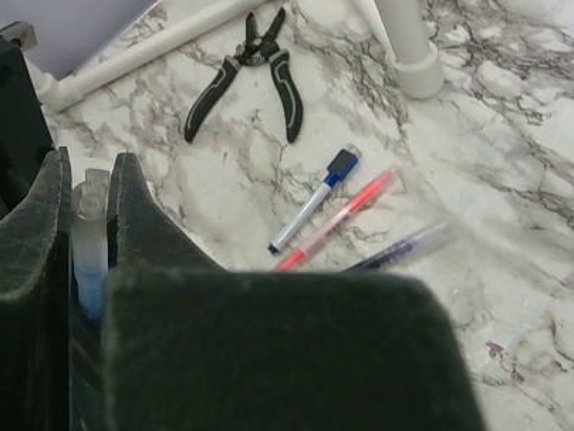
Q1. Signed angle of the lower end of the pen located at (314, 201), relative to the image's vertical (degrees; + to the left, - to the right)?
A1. 39

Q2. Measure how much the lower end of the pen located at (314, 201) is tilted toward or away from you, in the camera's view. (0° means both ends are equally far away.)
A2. Toward by 7°

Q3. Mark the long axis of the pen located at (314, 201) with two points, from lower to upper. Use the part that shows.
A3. (272, 253) and (356, 148)

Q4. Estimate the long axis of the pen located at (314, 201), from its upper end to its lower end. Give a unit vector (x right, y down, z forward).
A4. (-0.63, 0.78, -0.07)

